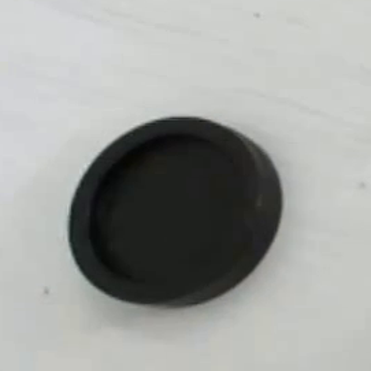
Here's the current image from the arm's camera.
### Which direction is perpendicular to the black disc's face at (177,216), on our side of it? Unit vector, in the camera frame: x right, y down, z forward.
x=-0.52, y=-0.25, z=-0.82

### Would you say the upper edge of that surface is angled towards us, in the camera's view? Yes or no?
no

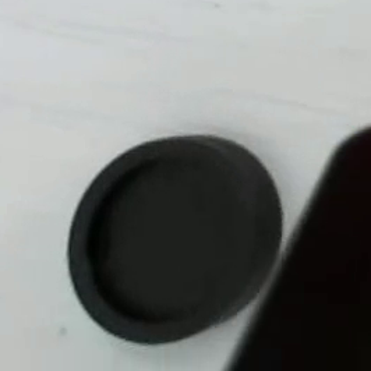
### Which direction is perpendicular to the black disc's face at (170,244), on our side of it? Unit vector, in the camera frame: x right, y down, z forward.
x=-0.55, y=0.06, z=-0.83

